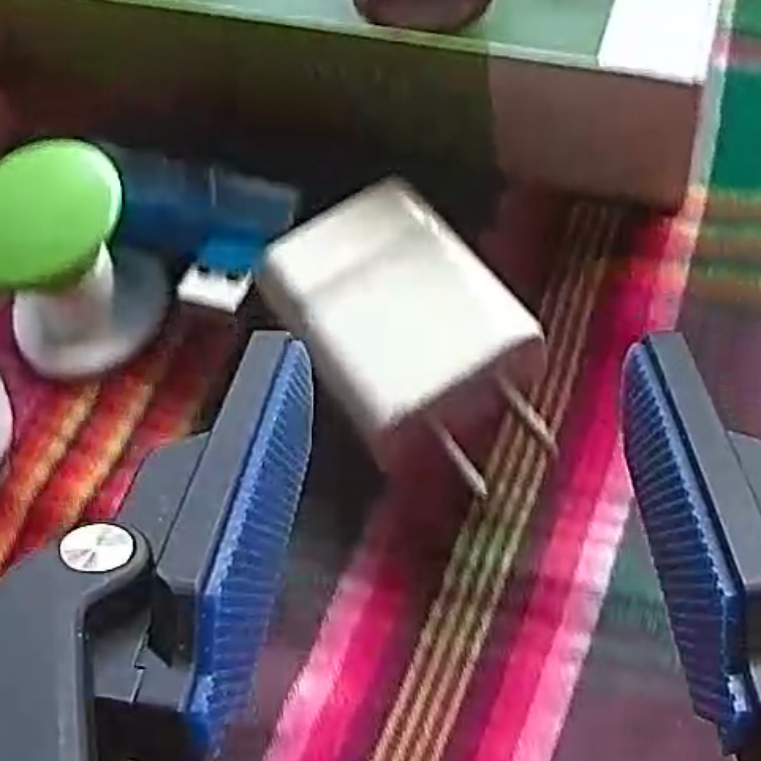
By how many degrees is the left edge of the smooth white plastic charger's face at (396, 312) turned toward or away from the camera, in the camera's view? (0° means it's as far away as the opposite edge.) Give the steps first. Normal (right, down, forward): [-0.14, -0.45, -0.88]
Result: away by 8 degrees
